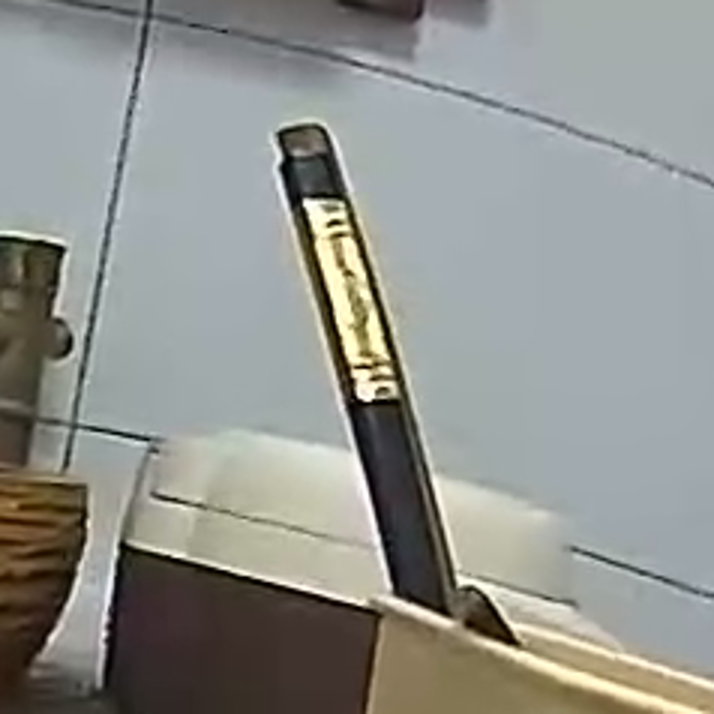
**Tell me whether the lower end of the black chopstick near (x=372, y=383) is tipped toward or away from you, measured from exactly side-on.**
toward

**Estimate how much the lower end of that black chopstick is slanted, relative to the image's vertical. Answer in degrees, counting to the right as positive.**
16

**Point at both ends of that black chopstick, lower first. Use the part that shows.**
(x=440, y=647) and (x=291, y=126)

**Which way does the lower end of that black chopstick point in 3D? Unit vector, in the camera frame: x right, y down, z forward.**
x=0.21, y=0.95, z=-0.22

